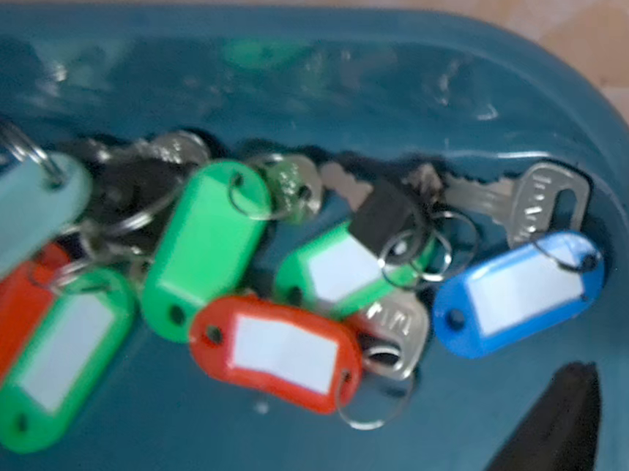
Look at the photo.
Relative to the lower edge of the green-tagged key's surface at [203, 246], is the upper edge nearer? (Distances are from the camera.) yes
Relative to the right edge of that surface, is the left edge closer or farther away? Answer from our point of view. farther away
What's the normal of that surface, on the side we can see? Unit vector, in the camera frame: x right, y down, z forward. (-0.61, 0.16, -0.77)
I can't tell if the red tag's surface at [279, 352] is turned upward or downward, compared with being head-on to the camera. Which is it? down
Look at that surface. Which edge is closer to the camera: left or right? right
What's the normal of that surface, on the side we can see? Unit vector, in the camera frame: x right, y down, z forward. (-0.63, 0.13, -0.77)
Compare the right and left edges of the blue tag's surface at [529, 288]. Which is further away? left
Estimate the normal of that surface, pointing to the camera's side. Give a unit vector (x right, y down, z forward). (-0.64, 0.06, -0.76)
